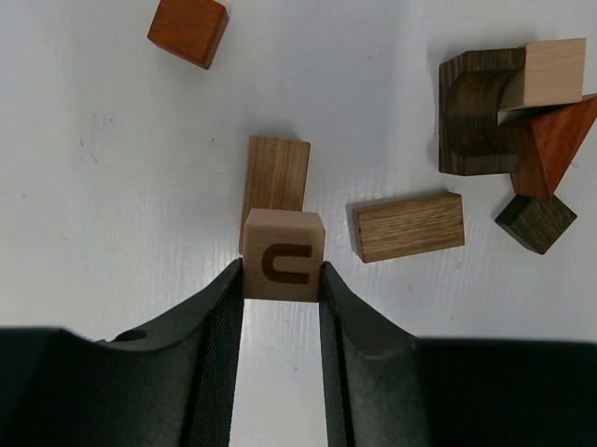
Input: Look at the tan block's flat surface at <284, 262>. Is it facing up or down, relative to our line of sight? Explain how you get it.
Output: Normal (right, down, forward): [0.02, 0.24, -0.97]
Result: down
